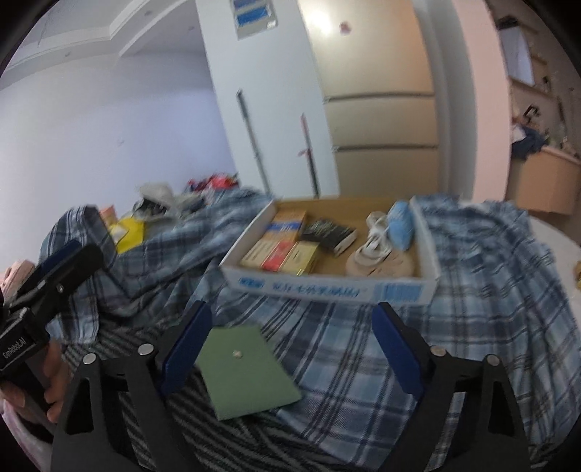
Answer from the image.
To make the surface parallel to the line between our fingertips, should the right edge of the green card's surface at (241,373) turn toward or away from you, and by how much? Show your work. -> Normal (right, down, forward): [0.18, -0.96, -0.23]
Line between the fingertips: [1.00, 0.00, 0.01]
Result: Turn it 10 degrees toward me
